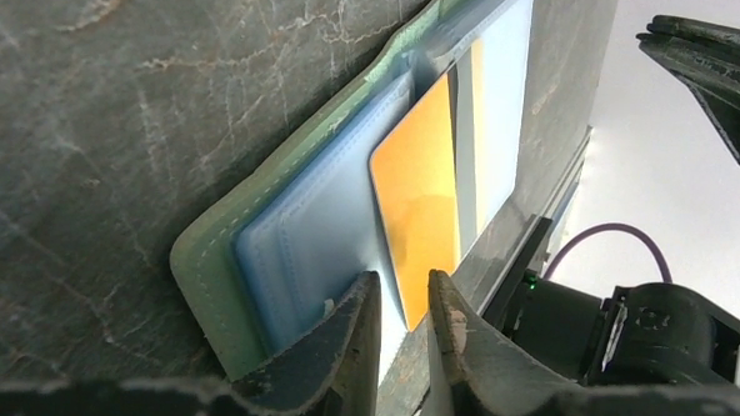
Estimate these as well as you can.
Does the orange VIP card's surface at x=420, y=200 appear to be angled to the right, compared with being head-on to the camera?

yes

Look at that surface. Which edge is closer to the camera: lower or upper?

upper

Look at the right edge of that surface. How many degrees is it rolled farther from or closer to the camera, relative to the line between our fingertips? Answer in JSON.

{"direction": "farther", "degrees": 59}

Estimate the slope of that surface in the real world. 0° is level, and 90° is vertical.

4 deg

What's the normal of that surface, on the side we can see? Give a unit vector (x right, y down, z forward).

[0.82, 0.30, -0.48]

